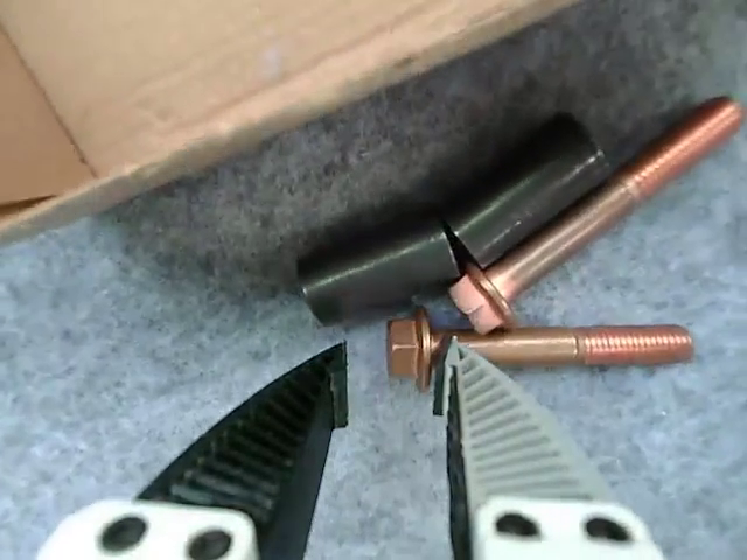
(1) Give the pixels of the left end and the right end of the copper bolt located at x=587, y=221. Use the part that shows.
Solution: x=463, y=314 and x=740, y=106
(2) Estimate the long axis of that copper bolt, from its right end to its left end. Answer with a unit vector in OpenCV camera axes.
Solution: (-0.79, 0.61, 0.09)
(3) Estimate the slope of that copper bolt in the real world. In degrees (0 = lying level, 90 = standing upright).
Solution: 7°
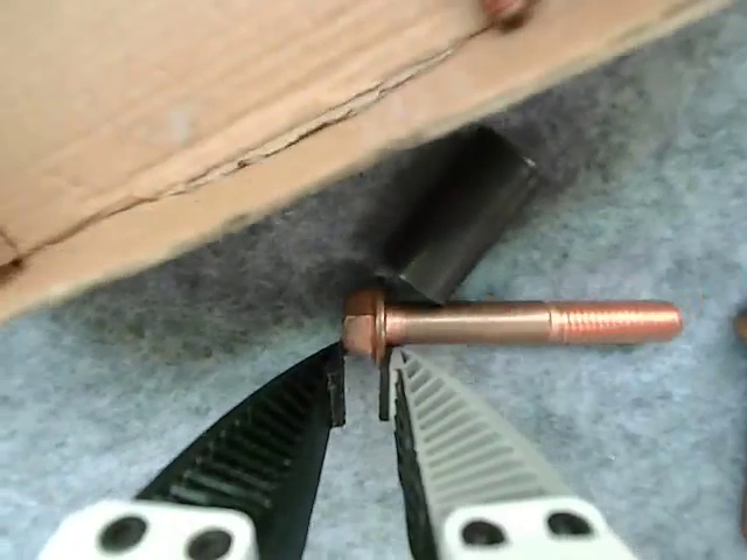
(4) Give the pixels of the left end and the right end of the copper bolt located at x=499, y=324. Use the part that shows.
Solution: x=342, y=329 and x=682, y=319
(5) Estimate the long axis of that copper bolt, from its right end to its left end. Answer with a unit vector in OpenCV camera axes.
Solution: (-1.00, 0.03, 0.00)
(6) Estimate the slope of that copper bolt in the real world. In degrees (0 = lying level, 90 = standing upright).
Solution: 2°
